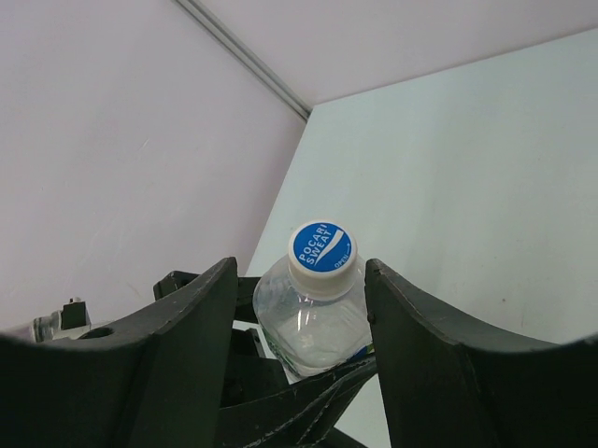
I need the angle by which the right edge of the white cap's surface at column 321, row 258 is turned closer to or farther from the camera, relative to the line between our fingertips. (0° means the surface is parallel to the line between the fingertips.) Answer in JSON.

{"direction": "closer", "degrees": 5}

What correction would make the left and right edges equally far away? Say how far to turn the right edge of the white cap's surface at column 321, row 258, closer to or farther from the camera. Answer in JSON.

{"turn": "farther", "degrees": 3}

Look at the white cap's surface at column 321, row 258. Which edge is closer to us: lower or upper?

The lower edge

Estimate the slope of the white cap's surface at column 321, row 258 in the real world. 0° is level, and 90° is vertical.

37°

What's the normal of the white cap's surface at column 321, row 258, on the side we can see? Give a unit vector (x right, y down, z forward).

x=-0.11, y=-0.41, z=-0.90

